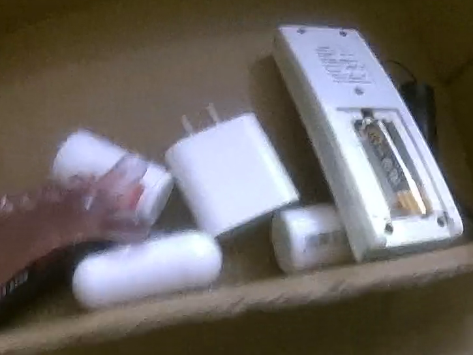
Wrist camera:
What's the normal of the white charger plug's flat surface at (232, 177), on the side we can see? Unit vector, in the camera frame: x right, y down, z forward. (0.06, -0.40, -0.92)
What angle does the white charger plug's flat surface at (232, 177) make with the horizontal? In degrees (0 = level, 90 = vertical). 13 deg
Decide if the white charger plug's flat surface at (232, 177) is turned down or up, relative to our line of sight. up
